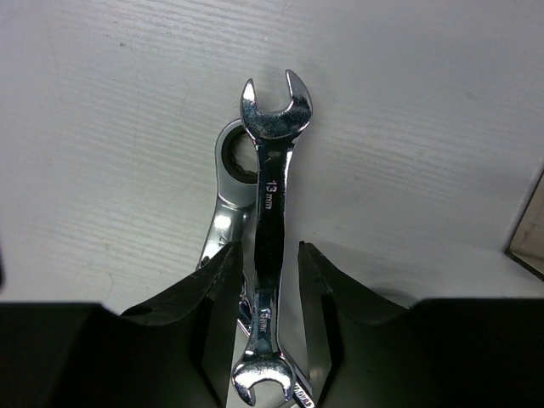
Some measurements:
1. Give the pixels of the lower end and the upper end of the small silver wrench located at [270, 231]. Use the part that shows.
[261, 406] and [278, 69]
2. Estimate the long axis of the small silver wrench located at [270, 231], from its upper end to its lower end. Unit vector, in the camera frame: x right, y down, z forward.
[-0.05, 0.97, 0.22]
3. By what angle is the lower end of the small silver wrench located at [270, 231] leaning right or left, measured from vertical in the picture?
3 degrees left.
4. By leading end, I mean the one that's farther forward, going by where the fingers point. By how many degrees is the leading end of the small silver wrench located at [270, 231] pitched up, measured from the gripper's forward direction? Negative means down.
54
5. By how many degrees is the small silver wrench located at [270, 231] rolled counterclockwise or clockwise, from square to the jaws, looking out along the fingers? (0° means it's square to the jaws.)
4 degrees clockwise.
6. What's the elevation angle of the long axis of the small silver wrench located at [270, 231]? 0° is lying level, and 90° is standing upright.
3 degrees.
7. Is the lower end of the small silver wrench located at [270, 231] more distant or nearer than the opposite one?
More distant.
